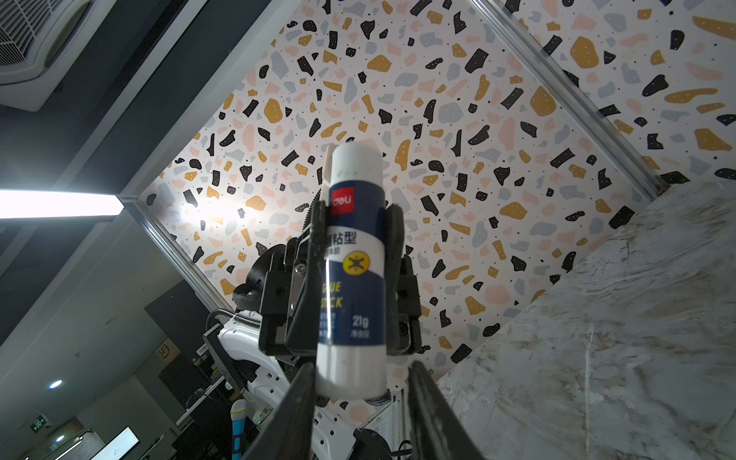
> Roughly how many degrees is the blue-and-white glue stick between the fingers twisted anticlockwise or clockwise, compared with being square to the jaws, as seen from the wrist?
clockwise by 1 deg
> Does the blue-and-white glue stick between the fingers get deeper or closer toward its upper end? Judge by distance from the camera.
deeper
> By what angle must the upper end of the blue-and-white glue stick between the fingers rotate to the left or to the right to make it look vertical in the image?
turn it to the left by 1 deg
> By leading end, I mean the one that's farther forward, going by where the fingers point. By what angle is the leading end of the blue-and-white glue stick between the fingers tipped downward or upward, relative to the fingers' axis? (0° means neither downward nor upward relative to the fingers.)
upward by 48 deg
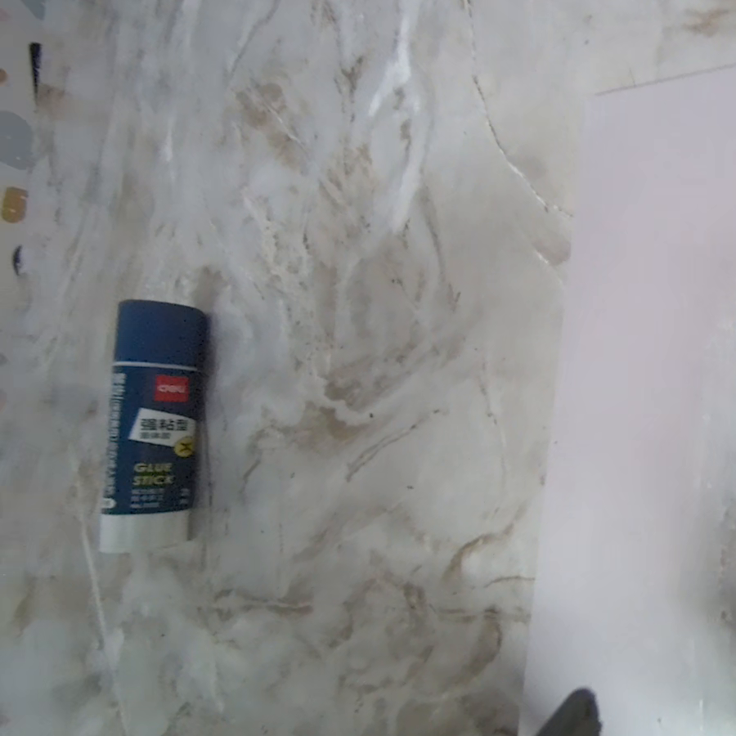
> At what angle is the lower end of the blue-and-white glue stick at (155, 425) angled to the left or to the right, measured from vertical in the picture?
to the left by 1 deg
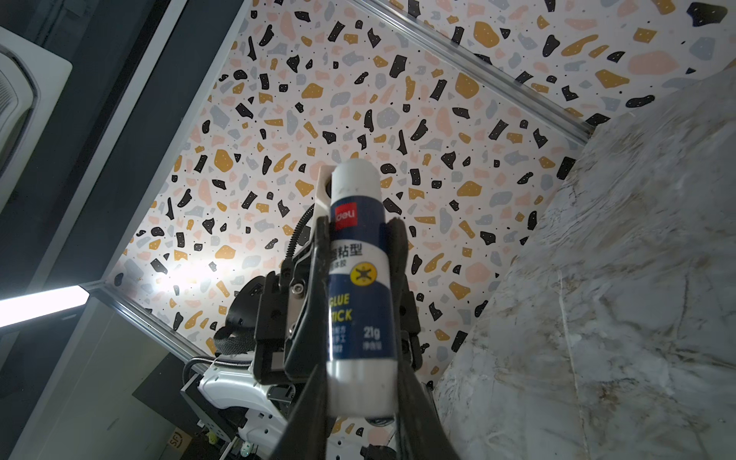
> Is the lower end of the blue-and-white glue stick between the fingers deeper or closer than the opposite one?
closer
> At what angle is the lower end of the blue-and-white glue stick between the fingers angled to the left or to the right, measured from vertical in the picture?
to the right by 2 deg
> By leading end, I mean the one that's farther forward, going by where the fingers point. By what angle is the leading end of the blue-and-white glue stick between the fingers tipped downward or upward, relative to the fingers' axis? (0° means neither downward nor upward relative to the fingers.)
upward by 36 deg
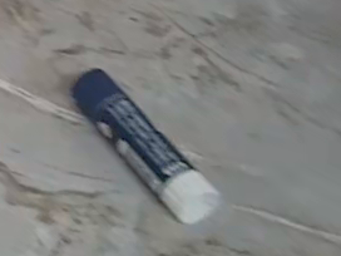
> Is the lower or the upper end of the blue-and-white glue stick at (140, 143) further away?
the upper end
